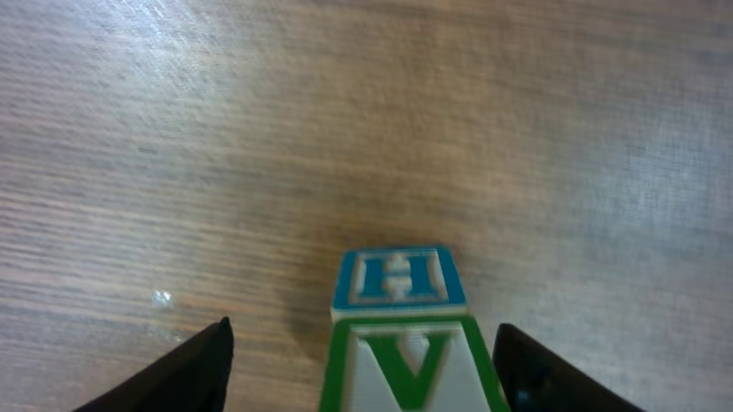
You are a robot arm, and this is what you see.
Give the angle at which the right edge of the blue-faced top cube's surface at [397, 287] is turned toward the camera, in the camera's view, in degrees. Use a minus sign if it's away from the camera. 1
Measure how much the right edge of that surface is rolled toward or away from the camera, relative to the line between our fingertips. 3 degrees toward the camera
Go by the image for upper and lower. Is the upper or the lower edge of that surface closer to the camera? The lower edge
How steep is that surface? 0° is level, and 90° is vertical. 88 degrees
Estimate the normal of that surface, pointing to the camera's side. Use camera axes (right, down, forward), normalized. x=-0.05, y=-0.93, z=-0.37
